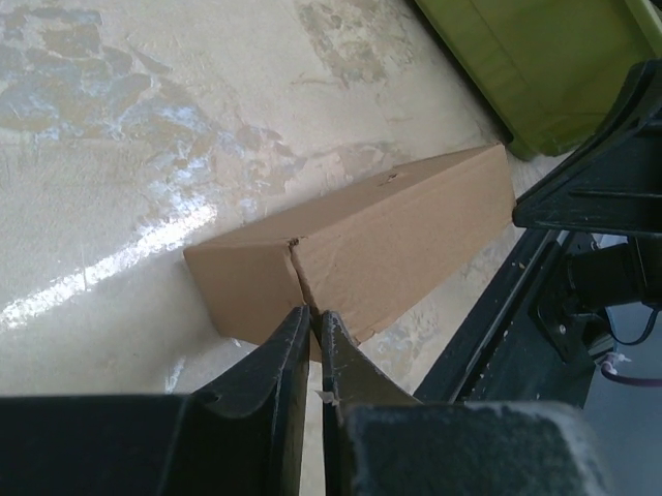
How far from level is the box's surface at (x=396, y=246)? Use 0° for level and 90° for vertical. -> 10°
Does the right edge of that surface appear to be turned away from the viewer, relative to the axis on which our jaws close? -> yes
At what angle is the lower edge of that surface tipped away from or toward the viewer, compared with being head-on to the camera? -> 10° toward
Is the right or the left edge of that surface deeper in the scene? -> right
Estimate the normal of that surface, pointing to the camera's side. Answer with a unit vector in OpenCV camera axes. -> [0.62, -0.12, -0.78]
